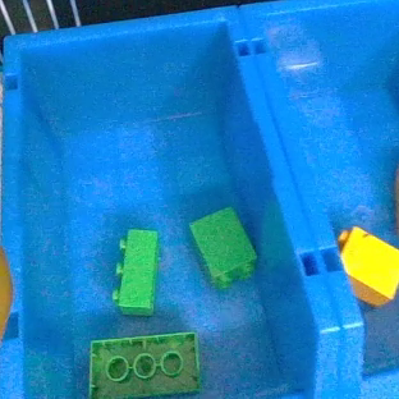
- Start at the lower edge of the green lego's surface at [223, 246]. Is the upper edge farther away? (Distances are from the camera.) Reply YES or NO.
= YES
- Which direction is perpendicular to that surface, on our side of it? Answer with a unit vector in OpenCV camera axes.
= x=-0.01, y=-0.33, z=-0.94
